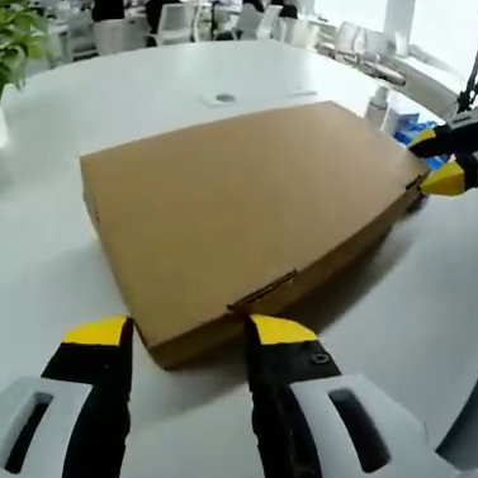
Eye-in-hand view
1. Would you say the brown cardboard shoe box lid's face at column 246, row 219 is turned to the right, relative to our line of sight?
Yes
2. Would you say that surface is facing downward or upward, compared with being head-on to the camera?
Up
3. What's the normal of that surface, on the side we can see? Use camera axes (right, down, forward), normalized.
[0.13, -0.60, -0.79]
